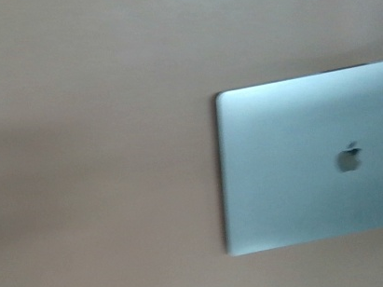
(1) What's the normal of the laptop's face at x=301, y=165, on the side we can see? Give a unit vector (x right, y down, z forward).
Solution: [0.33, 0.20, -0.92]
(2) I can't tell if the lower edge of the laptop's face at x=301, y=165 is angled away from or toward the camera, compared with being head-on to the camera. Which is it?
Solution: Away
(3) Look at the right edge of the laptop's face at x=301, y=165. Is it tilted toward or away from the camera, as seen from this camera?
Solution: Away
